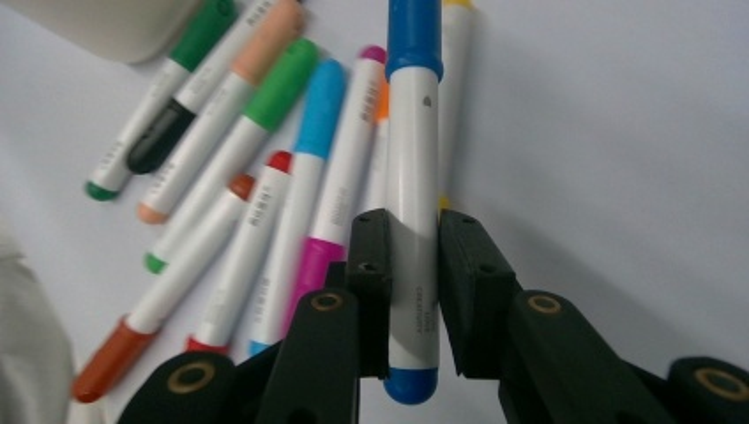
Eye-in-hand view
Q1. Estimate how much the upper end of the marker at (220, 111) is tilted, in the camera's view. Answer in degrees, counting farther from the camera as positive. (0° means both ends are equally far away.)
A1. -4

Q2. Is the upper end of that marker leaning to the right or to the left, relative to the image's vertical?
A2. Right

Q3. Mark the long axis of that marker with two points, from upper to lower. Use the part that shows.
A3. (296, 1) and (145, 222)

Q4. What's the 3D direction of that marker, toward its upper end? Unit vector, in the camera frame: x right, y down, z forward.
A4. [0.58, -0.81, -0.05]

